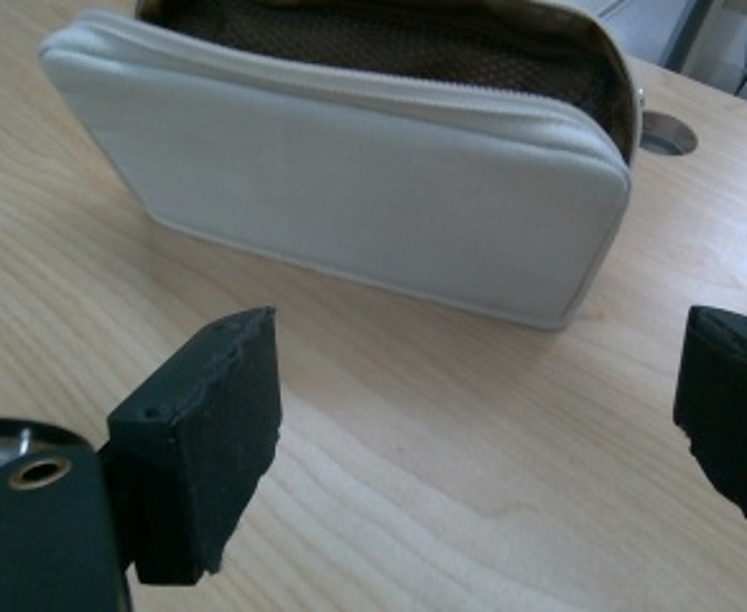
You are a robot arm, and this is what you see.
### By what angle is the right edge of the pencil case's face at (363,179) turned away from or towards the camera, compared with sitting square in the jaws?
towards the camera by 16 degrees

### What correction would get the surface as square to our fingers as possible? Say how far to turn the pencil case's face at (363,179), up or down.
turn it up by 41 degrees

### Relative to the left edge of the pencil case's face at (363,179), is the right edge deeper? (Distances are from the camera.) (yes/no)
no

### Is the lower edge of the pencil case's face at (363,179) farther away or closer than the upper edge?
farther away

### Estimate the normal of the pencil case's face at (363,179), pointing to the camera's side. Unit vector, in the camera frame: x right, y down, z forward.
x=-0.33, y=0.82, z=-0.47

